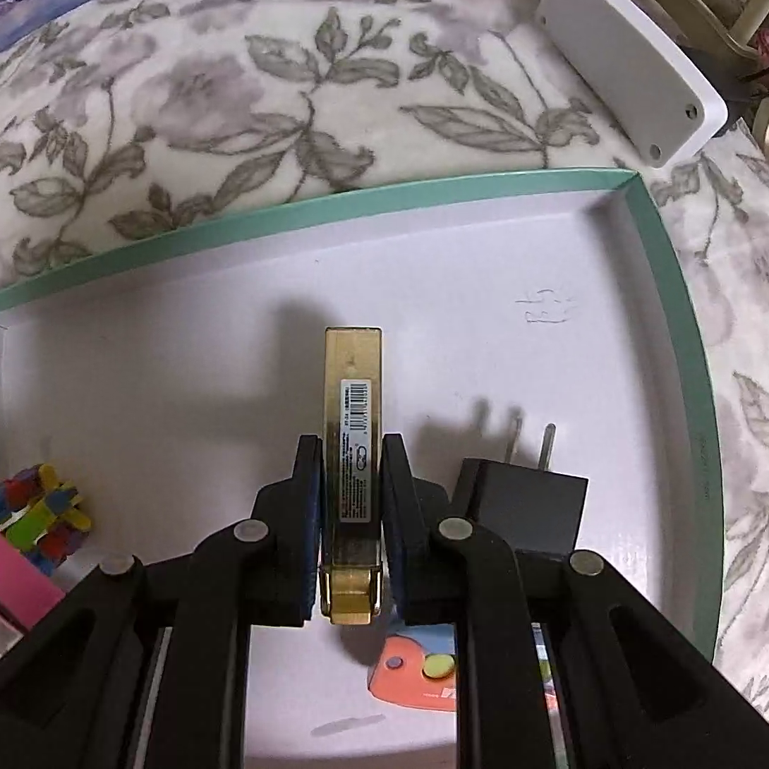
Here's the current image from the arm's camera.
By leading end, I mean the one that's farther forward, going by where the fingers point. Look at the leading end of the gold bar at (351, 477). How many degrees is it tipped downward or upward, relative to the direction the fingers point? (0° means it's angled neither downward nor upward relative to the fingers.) Up by 60 degrees
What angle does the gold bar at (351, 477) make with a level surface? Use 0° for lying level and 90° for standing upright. 3 degrees
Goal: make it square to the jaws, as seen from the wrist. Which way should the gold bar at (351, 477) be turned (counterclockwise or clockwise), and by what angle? Turn it CW by 1 degree
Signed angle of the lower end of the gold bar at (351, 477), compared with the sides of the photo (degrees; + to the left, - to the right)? -1
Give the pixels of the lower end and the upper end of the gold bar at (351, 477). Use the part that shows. (353, 624) and (350, 328)
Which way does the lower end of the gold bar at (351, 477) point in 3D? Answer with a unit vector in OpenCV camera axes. (0.03, 0.99, -0.15)
